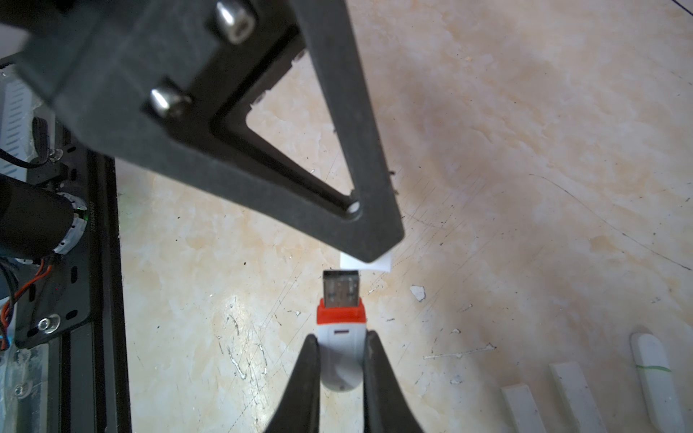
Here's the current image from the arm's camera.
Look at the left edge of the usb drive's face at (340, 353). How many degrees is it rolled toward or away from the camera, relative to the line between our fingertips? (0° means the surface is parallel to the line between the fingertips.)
3 degrees toward the camera.
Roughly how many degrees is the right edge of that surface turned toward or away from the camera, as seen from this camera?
4 degrees away from the camera.
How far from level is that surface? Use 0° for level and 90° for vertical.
36 degrees.
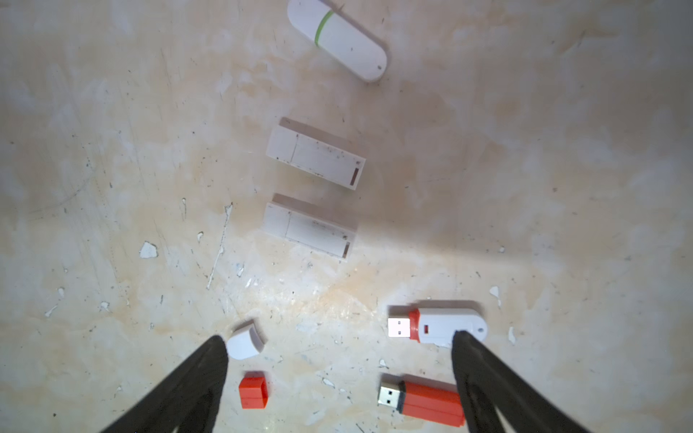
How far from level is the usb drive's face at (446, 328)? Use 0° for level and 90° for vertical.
1 degree.
